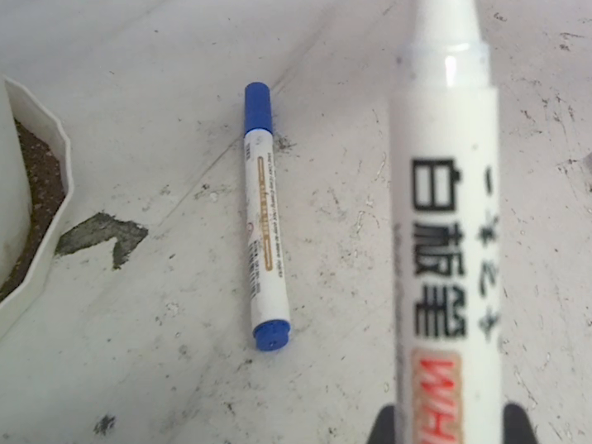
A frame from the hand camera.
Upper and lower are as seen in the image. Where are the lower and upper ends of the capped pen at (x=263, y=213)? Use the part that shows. (x=271, y=351) and (x=255, y=83)
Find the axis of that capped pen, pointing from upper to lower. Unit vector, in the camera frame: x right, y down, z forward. x=0.10, y=0.78, z=-0.61
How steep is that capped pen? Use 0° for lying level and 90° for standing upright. 1°
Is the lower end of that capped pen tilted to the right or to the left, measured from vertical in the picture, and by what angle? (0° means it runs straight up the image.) 3° right
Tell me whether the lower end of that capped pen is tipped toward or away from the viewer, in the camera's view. toward
